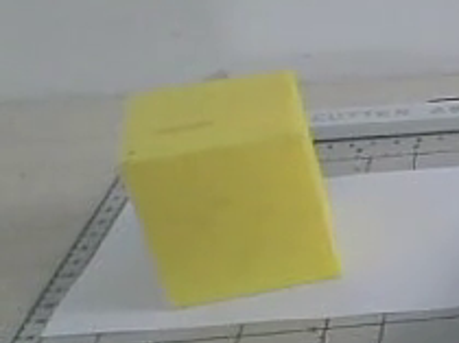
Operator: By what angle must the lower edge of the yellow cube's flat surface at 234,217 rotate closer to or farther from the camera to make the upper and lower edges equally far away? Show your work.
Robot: Normal (right, down, forward): (0.01, 0.41, -0.91)
Result: Turn it closer to the camera by 26 degrees.
